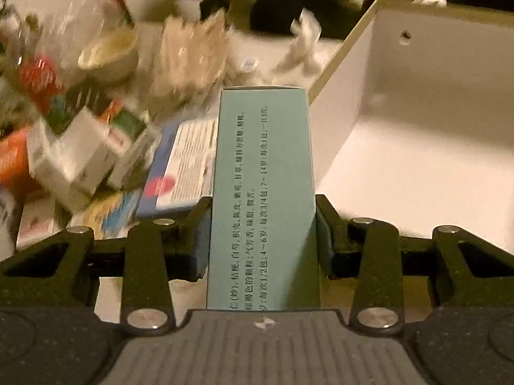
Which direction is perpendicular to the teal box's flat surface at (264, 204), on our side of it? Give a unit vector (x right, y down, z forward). x=-0.02, y=-0.39, z=-0.92
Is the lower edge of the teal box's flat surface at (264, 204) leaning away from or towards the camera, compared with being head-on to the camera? towards the camera
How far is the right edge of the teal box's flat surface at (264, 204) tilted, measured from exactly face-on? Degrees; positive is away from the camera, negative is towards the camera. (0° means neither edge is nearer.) 0
